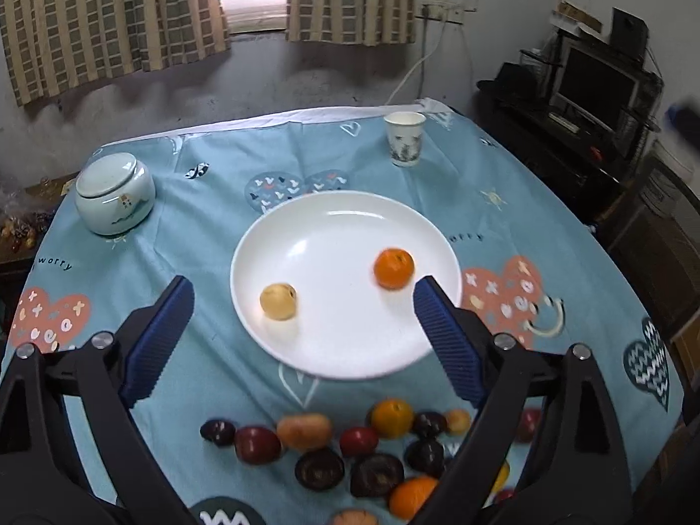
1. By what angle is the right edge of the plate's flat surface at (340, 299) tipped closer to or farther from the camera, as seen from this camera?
Farther from the camera by 5 degrees
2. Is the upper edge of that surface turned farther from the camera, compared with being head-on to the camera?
Yes
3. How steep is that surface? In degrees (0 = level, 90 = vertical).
1 degree
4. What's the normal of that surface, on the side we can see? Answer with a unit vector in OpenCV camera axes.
(0.08, -0.62, -0.78)
